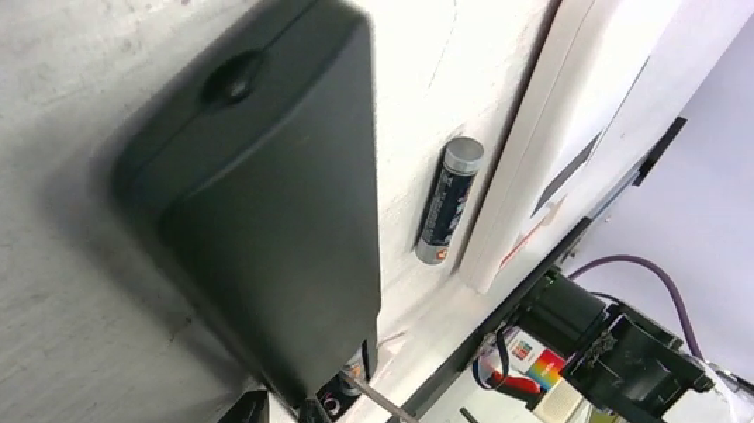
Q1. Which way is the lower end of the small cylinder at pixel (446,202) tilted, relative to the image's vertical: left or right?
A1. Left.

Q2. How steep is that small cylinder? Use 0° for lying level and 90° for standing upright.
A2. 2 degrees.

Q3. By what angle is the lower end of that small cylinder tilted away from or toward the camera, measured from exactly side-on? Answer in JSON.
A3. {"direction": "away", "degrees": 42}

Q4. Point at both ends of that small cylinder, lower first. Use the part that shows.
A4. (427,263) and (466,137)

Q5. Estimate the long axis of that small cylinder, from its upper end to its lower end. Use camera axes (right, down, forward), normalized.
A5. [-0.12, 0.71, 0.69]

